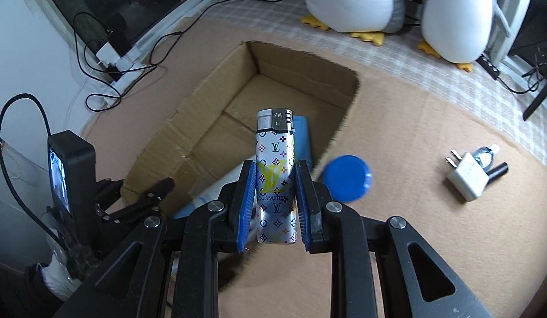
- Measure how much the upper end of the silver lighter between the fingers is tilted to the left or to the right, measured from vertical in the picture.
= 0 degrees
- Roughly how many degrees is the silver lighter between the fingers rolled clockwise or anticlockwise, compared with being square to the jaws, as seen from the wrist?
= 0 degrees
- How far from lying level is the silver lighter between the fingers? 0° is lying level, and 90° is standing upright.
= 16 degrees
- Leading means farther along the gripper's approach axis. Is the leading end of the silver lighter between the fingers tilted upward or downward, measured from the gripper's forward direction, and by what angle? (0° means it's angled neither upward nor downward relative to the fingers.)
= 58 degrees upward
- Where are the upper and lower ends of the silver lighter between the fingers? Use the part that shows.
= (275, 108) and (275, 243)
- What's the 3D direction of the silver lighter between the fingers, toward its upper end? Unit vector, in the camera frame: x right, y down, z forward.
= x=0.00, y=-1.00, z=0.07
